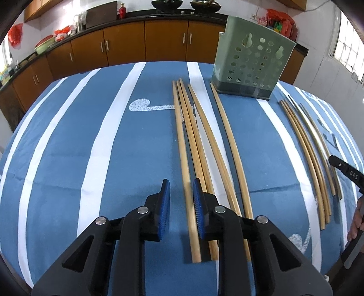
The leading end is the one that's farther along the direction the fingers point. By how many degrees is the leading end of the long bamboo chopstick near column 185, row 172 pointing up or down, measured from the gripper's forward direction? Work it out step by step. Ends: upper column 173, row 81; lower column 197, row 262
Axis, lower to upper (right, down, forward): (-0.11, -0.82, 0.57)
Fingers: (-0.01, -0.27, 0.96)
Result: 40° up
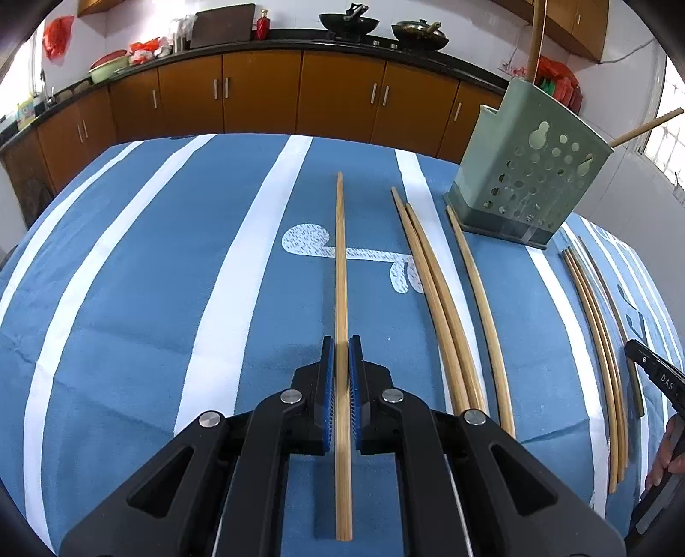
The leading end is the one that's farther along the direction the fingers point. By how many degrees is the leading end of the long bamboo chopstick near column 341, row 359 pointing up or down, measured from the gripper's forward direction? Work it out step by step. Ends: upper column 339, row 172; lower column 344, row 541
Axis, lower to upper (right, down, forward): (-0.01, -0.78, 0.63)
Fingers: (-0.01, -0.27, 0.96)
Result: 36° up
